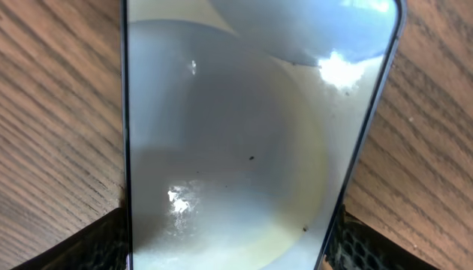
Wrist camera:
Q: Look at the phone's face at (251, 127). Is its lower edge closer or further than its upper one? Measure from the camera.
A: Further
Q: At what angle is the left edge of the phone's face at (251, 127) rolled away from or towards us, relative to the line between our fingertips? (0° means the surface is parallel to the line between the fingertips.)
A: Towards by 1 degree
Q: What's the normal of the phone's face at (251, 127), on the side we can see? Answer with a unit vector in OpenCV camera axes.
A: (0.04, 0.27, -0.96)
